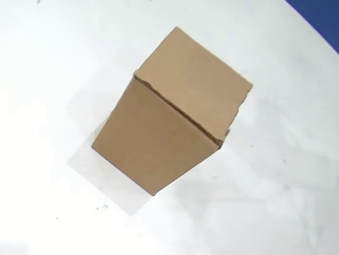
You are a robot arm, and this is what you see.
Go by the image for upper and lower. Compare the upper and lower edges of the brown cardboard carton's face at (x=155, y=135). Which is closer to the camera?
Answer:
upper
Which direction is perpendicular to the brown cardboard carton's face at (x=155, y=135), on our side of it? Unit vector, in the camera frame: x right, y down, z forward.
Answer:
(-0.31, 0.54, -0.78)
